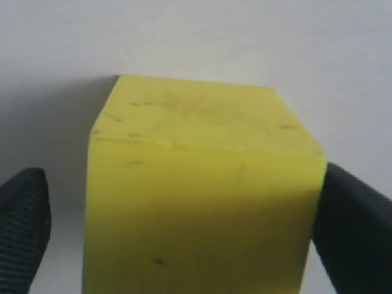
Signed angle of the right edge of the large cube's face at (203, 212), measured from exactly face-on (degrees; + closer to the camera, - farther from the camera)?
-3

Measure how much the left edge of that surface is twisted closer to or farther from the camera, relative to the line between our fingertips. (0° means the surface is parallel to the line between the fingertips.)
Farther from the camera by 2°

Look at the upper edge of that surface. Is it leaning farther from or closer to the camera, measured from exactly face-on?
Closer to the camera

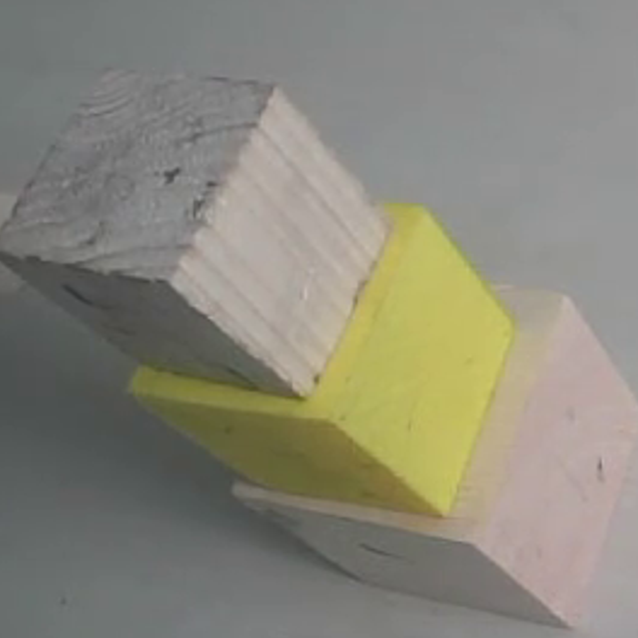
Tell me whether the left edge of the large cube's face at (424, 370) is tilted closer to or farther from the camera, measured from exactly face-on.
Closer to the camera

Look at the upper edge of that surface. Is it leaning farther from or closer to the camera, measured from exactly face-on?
Closer to the camera

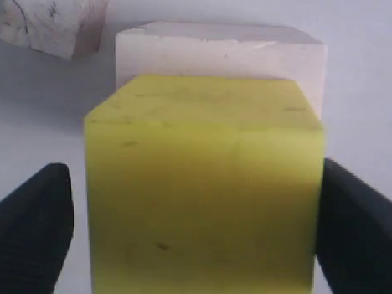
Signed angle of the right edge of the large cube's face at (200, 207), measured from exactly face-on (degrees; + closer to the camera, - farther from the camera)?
6

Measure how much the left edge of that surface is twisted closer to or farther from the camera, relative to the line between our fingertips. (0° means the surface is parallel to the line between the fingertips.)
Farther from the camera by 8°

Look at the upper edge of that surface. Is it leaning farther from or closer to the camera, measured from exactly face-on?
Closer to the camera

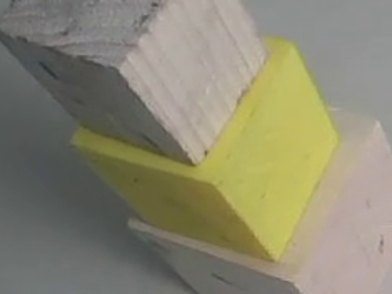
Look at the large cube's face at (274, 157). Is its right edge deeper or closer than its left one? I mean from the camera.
Deeper

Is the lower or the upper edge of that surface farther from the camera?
The lower edge

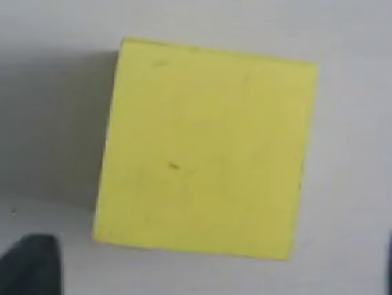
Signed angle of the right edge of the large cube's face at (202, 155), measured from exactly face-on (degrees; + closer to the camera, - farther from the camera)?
-7

